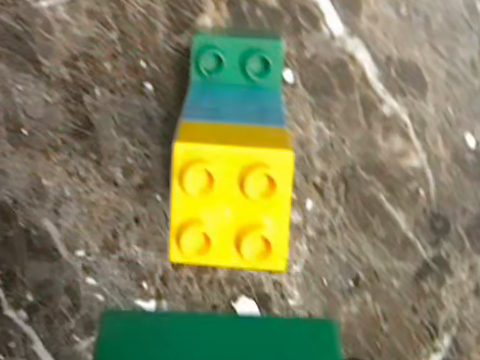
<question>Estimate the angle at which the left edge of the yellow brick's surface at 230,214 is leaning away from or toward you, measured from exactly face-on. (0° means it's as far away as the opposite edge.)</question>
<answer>1° toward.</answer>
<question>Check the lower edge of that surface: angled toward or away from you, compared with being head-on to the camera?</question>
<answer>Away.</answer>
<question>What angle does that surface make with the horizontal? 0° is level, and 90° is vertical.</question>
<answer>5°.</answer>
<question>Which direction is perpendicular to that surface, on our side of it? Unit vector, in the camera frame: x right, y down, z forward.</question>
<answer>[0.03, 0.30, -0.95]</answer>
